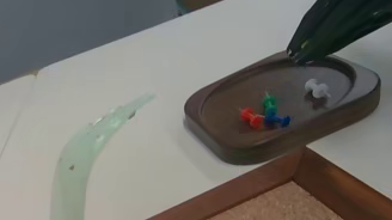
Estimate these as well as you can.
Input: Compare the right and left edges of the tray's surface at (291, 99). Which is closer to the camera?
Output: The right edge.
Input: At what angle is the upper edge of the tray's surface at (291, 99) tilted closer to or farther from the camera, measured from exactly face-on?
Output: 62 degrees farther from the camera.
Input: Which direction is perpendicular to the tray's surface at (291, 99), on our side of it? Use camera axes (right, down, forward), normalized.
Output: (-0.21, -0.87, -0.45)
